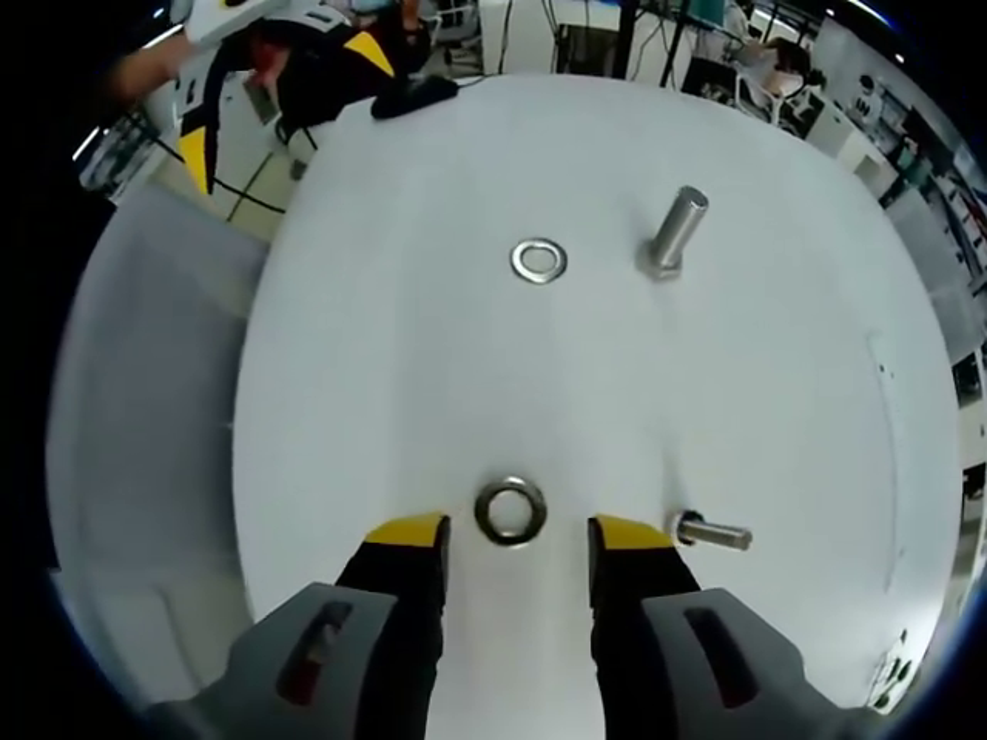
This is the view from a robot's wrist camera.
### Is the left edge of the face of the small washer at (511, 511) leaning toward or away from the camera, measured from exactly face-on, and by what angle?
1° away.

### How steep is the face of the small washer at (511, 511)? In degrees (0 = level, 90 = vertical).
1°.

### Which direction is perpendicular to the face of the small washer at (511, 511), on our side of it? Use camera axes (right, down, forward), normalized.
(-0.06, -0.35, -0.94)

